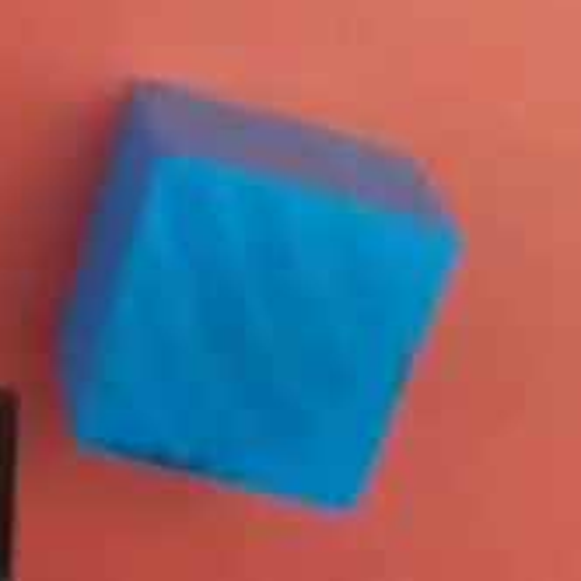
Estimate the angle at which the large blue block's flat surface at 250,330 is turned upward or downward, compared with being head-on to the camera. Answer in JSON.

{"direction": "down", "degrees": 24}

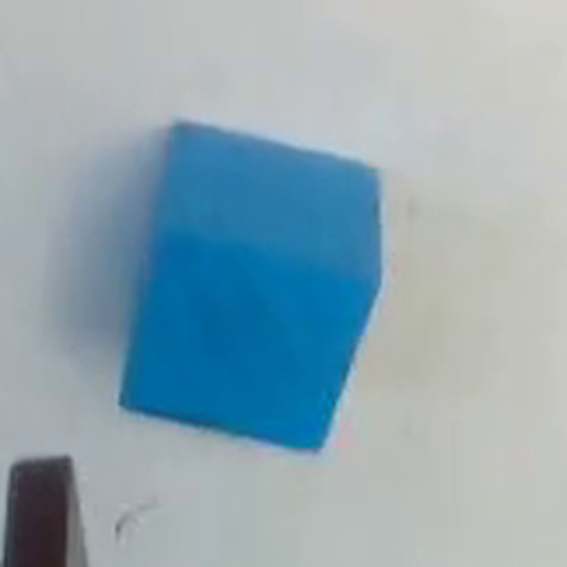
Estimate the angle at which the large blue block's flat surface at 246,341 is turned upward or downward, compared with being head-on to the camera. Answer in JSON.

{"direction": "down", "degrees": 35}

